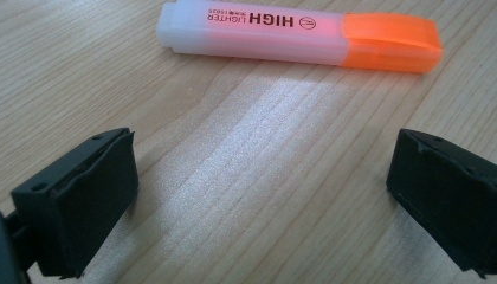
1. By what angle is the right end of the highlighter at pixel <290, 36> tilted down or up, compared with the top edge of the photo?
Down by 4 degrees
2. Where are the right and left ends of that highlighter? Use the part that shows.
<443, 48> and <156, 27>
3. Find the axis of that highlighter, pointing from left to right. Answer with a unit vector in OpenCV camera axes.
(1.00, 0.07, 0.01)
